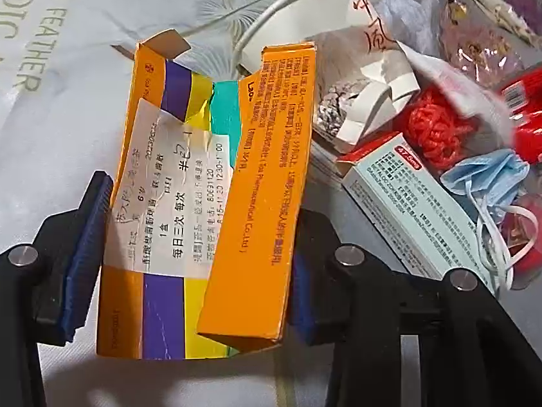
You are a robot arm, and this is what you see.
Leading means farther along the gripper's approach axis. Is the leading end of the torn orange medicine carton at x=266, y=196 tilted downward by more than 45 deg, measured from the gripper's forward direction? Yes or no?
no
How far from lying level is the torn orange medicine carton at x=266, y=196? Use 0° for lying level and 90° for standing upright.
9 deg
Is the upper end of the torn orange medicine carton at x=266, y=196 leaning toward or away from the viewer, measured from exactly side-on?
away
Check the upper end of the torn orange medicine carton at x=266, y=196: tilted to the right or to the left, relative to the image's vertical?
right
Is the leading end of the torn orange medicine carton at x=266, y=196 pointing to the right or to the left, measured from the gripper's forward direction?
right
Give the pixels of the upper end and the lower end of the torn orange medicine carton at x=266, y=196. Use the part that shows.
x=287, y=40 and x=234, y=349
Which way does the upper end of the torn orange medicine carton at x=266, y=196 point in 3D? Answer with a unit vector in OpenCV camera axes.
x=0.14, y=-0.91, z=0.40
